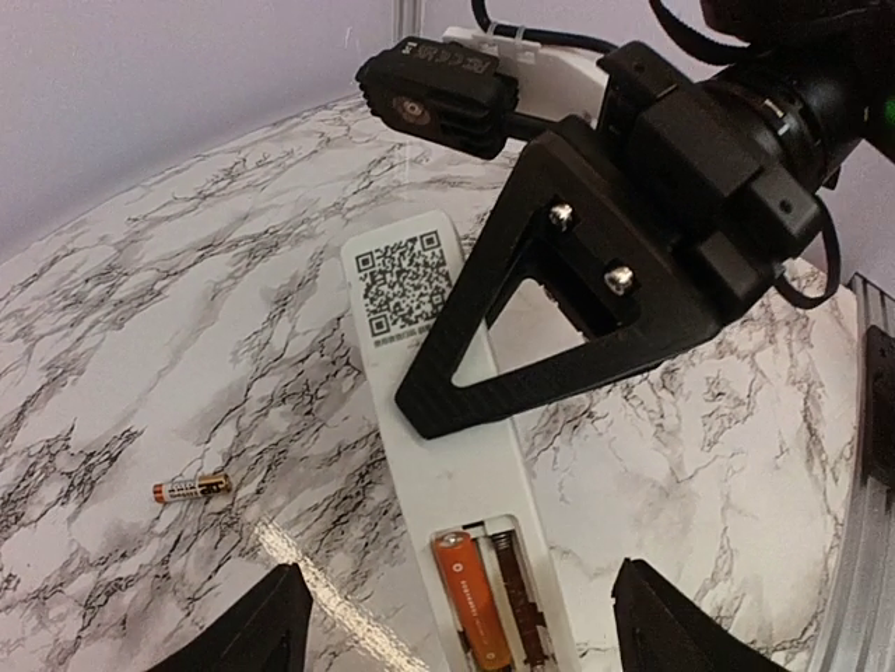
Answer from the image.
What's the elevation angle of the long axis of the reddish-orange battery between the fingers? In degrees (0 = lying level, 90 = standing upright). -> 33°
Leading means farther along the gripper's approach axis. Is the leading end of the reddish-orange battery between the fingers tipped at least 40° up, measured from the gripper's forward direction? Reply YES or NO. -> YES
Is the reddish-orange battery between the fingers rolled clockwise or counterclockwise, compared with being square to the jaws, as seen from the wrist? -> counterclockwise
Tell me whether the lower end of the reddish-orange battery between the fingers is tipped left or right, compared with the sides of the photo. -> right
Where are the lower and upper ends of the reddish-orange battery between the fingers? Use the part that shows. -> [498, 670] and [451, 532]
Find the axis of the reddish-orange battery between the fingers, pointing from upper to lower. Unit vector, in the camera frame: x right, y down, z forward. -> [0.29, 0.95, -0.12]
